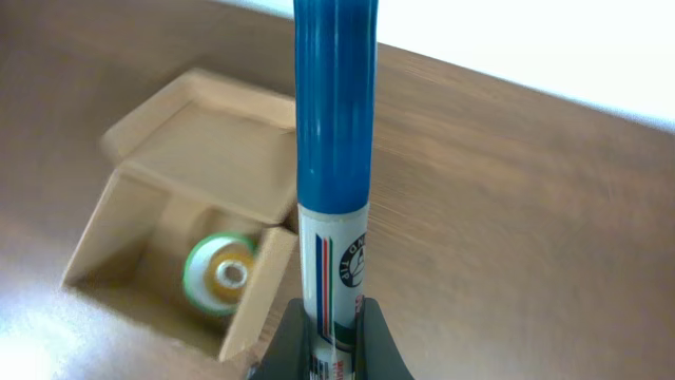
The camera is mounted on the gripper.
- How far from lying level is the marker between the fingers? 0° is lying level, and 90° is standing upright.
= 32 degrees.
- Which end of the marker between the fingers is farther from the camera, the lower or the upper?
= The lower end.
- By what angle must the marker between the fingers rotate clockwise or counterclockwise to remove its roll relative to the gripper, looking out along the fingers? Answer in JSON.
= {"turn": "counterclockwise", "degrees": 1}
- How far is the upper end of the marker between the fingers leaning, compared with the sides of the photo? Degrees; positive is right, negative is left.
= 1
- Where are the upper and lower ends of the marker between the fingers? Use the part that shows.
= (337, 0) and (331, 379)
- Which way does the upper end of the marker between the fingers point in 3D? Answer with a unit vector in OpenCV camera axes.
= [0.02, -0.95, -0.32]
